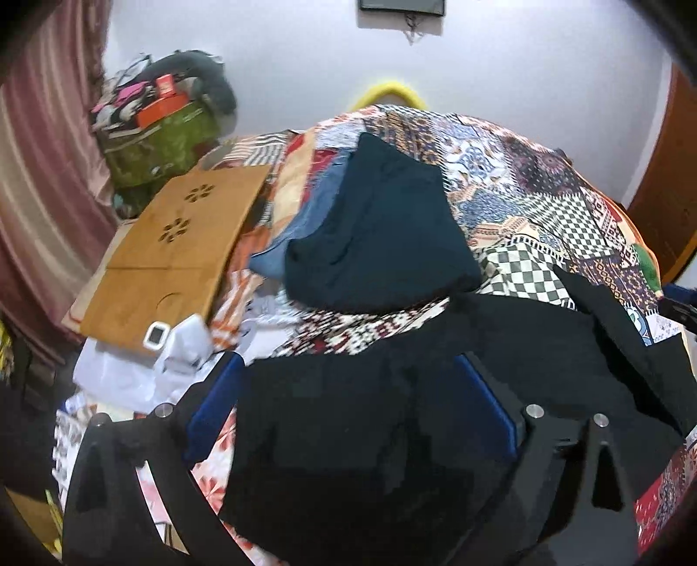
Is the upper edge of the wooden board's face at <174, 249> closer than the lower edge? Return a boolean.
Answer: False
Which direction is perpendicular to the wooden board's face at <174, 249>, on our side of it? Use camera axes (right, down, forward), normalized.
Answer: x=0.00, y=-0.60, z=-0.80
